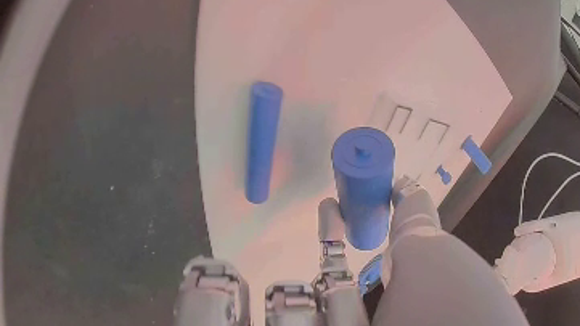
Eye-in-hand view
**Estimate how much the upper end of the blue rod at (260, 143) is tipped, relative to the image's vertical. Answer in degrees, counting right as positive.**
5

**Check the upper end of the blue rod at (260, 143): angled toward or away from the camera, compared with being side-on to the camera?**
toward the camera

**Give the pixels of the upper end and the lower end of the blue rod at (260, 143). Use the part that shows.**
(267, 82) and (256, 203)

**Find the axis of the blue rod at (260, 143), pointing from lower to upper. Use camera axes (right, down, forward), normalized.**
[0.15, -0.83, -0.53]

